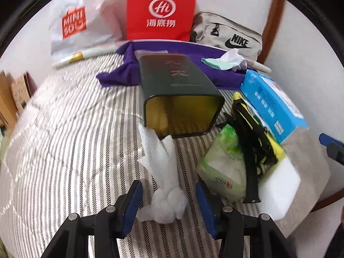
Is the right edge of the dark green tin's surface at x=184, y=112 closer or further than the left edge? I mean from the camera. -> Further
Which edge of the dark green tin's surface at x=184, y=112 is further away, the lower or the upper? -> Lower
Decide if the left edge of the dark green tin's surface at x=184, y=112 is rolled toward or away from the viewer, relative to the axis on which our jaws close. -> Toward
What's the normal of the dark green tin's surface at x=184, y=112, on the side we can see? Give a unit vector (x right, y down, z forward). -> [0.23, 0.76, -0.61]
